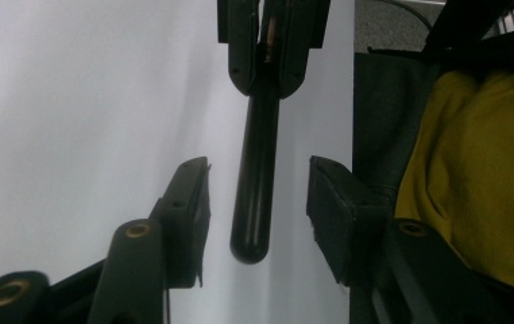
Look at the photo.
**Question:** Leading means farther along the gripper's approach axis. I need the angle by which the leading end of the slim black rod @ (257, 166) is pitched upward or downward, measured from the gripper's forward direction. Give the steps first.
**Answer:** Ends: upper (267, 69); lower (247, 262)
Axis, lower to upper (right, down, forward): x=0.09, y=-0.87, z=0.48
Fingers: x=-0.08, y=-0.30, z=0.95
Result: 44° upward

